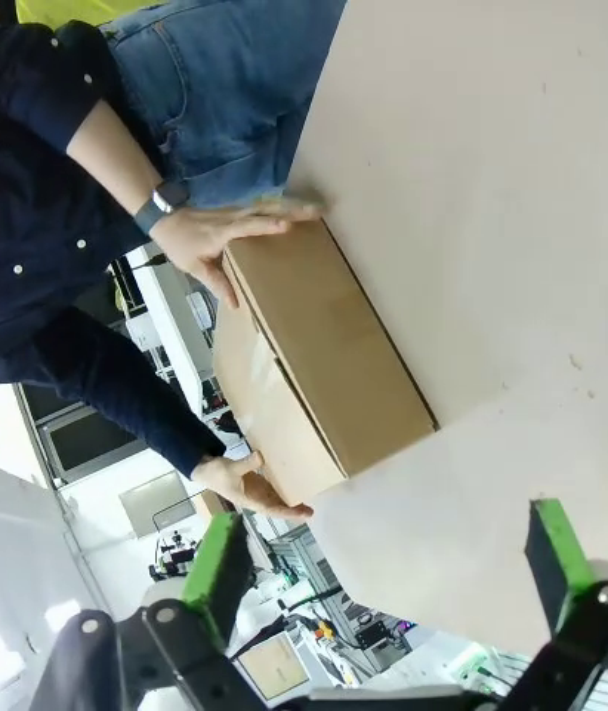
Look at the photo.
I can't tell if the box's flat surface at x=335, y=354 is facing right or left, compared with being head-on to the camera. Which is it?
Right.
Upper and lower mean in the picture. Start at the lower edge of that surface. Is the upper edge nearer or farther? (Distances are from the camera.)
Farther.
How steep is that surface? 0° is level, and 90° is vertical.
89°.
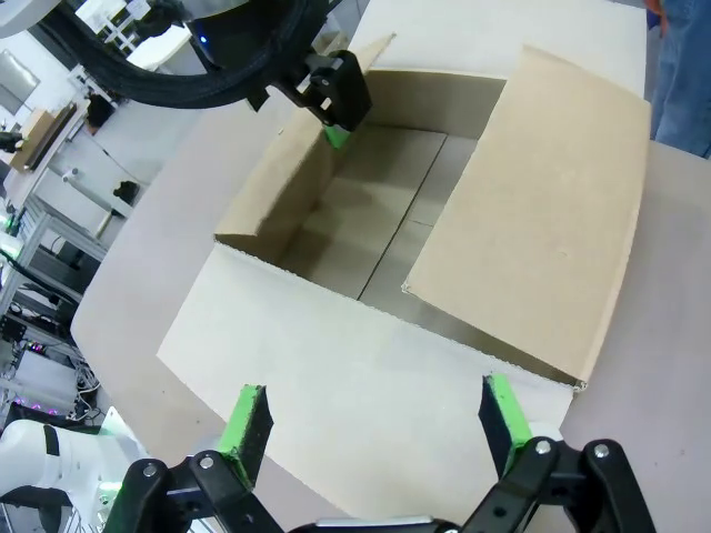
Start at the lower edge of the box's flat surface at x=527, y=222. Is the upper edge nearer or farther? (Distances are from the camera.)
Farther.
